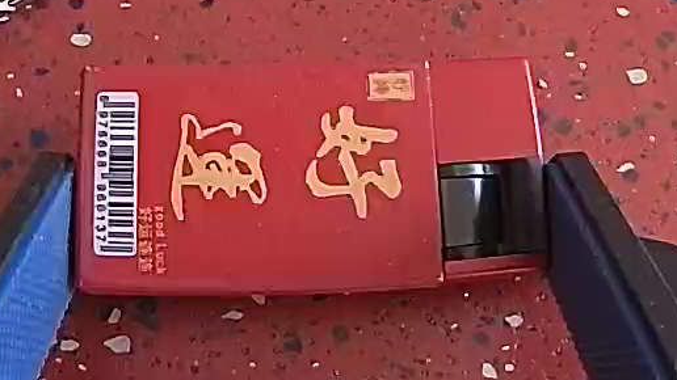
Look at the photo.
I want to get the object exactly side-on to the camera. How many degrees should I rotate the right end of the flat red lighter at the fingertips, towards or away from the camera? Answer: turn it towards the camera by 1 degree
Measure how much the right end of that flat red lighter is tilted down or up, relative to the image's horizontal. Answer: up by 3 degrees
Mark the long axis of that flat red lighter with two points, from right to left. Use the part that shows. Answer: [543, 165] and [73, 186]
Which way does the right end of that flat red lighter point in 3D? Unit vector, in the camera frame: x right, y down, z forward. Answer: (1.00, -0.05, 0.05)
